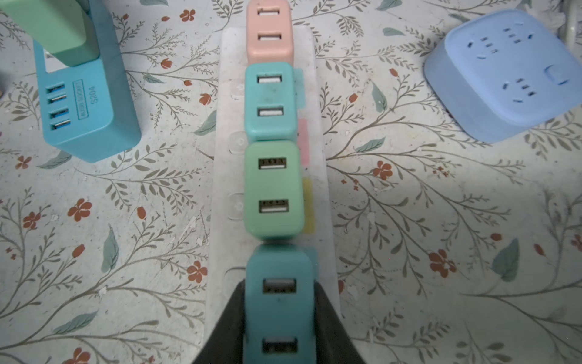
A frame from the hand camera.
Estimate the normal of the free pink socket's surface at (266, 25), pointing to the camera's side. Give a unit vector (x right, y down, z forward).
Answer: [0.06, -0.29, -0.96]
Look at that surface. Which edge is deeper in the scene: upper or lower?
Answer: The upper edge
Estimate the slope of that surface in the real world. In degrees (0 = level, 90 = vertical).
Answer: 1 degree
